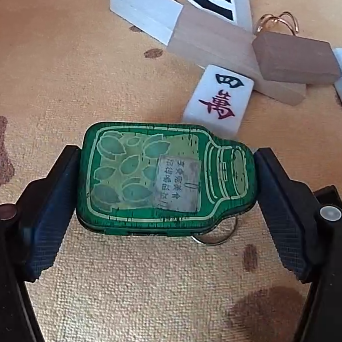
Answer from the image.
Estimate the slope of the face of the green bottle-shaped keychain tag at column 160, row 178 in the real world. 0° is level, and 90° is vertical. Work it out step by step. Normal (right, down, forward): (0.06, -0.34, -0.94)
Up: (0.10, -0.41, -0.91)
Result: 5 deg.
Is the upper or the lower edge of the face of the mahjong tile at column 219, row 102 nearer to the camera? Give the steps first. Normal (right, down, forward): (0.09, -0.40, -0.91)
Result: The lower edge.
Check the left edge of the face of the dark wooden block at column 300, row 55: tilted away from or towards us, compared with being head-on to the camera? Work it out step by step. Normal (right, down, forward): (0.29, -0.19, -0.94)
Result: Towards us.
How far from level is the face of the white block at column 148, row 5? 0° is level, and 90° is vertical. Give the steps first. Normal (right, down, forward): (0.09, -0.37, -0.92)
Up: (0.10, -0.41, -0.91)
Result: 2 deg.
